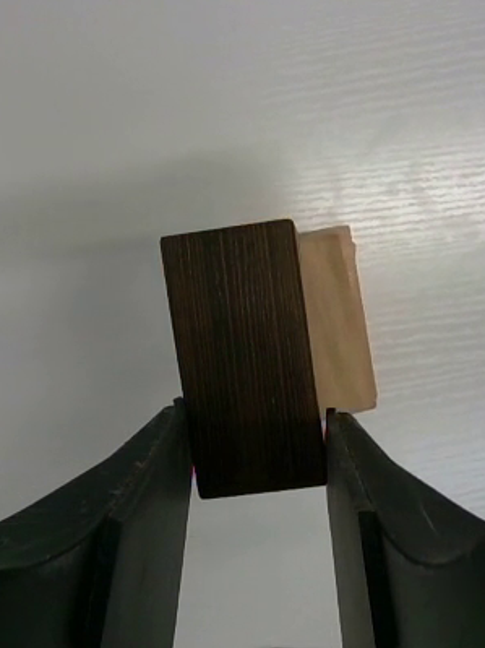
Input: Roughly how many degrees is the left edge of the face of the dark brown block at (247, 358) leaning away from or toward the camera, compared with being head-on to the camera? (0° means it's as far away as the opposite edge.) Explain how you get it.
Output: Normal (right, down, forward): [-0.14, 0.14, -0.98]
Result: 7 degrees away
